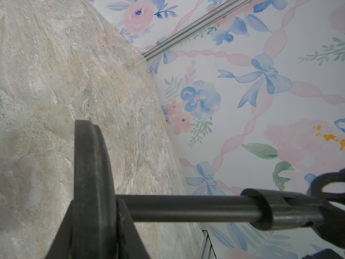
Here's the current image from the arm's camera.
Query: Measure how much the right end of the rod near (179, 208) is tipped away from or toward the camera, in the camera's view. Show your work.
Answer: Ends: right (261, 211); left (116, 206)
Axis, left to right (right, down, forward): [0.90, 0.02, 0.44]
Result: 29 deg away.
